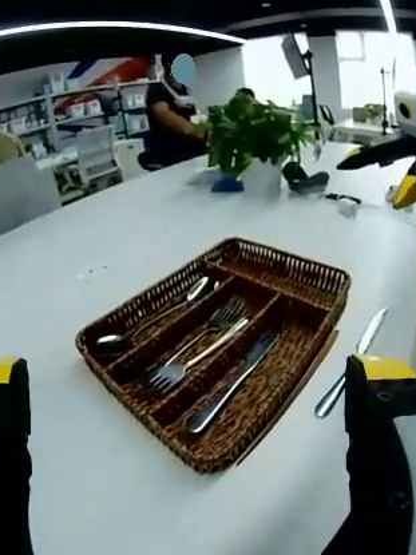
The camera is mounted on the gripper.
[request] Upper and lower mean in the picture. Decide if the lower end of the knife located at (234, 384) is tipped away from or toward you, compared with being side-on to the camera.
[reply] Toward.
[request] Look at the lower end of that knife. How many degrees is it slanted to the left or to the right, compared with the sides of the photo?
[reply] 39 degrees left.
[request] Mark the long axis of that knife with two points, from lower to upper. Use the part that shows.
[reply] (191, 433) and (274, 331)
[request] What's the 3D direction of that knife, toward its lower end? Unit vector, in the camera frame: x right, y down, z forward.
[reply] [-0.58, 0.47, -0.67]
